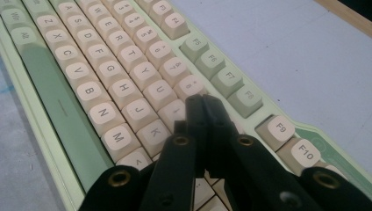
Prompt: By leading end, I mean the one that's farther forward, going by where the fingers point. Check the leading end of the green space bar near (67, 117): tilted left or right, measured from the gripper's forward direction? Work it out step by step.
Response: Ends: upper (28, 44); lower (102, 181)
Axis, lower to upper (right, down, forward): x=-0.61, y=-0.72, z=0.33
Fingers: x=-0.01, y=-0.31, z=0.95
Result: left

